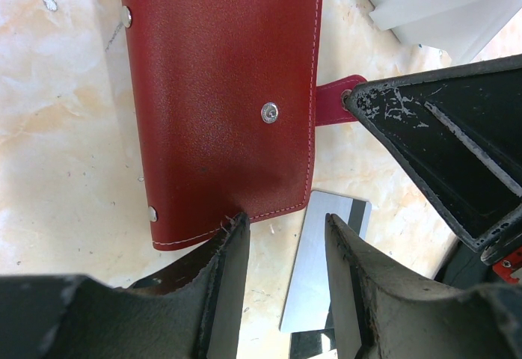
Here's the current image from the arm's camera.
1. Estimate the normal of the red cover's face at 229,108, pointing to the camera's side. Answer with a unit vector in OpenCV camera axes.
[0.48, 0.27, -0.84]
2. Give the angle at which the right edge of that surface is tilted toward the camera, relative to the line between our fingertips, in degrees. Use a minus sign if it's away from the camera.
-33
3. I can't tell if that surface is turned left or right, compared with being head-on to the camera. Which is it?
Right.
